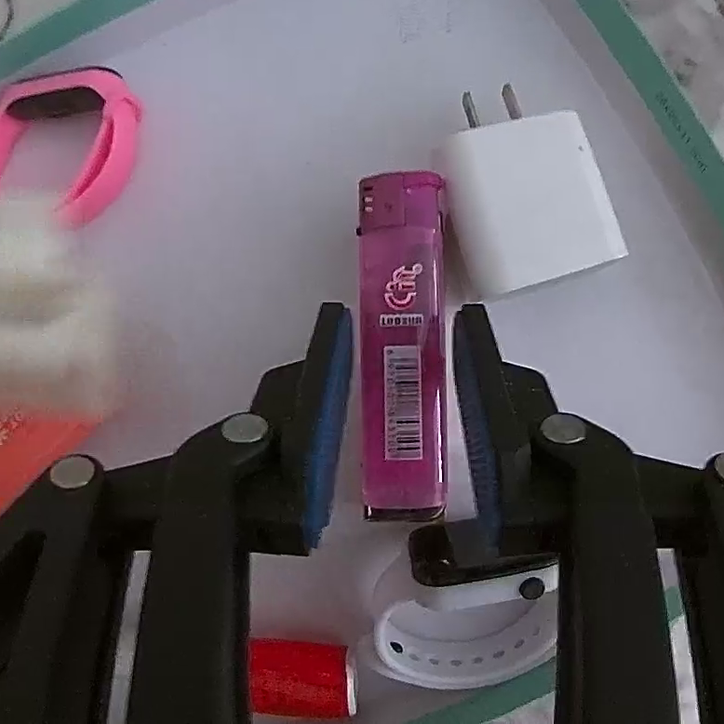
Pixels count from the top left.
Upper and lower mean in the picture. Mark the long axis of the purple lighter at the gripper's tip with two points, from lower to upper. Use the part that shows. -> 402,520 and 404,171
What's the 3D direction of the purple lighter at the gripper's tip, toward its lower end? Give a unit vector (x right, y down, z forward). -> x=-0.01, y=1.00, z=0.02
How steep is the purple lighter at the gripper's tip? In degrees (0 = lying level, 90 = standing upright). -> 2 degrees.
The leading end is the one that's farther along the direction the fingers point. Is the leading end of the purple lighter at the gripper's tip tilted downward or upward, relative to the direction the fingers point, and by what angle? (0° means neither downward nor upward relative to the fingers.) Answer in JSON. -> {"direction": "up", "degrees": 57}
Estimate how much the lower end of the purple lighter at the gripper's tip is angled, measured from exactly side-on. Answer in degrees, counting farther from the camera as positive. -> 0
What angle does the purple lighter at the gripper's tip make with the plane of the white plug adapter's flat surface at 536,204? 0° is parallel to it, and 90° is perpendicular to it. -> 2 degrees.
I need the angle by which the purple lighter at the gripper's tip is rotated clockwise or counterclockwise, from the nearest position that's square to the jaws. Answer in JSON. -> {"direction": "none", "degrees": 0}
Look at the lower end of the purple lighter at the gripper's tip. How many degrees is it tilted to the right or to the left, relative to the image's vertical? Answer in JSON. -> {"direction": "none", "degrees": 0}
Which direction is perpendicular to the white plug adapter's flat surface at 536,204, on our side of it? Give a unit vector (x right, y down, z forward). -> x=-0.02, y=0.00, z=-1.00
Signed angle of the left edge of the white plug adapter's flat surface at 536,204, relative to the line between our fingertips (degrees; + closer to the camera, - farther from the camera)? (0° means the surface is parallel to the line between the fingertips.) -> 2
